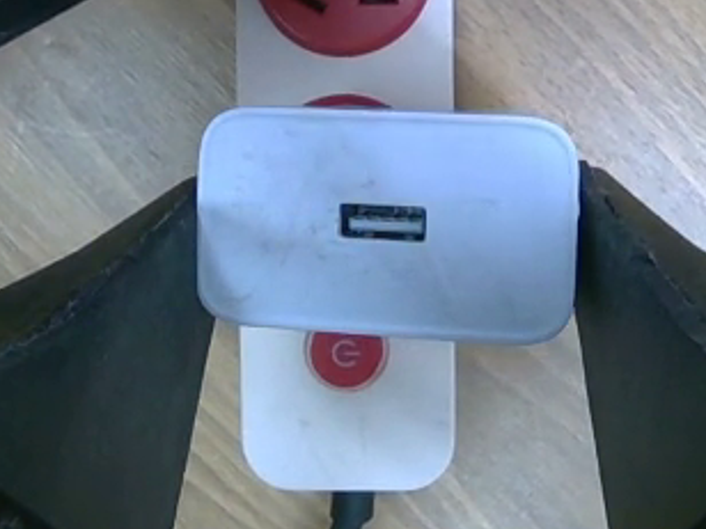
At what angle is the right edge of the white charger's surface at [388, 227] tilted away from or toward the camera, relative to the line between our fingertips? 3 deg toward the camera
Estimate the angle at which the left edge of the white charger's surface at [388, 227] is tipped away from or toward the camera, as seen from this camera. 6 deg away from the camera
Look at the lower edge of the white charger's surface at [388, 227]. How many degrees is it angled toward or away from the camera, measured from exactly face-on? 8 deg away from the camera
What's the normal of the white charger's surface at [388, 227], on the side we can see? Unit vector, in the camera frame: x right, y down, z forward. x=-0.15, y=0.17, z=-0.97
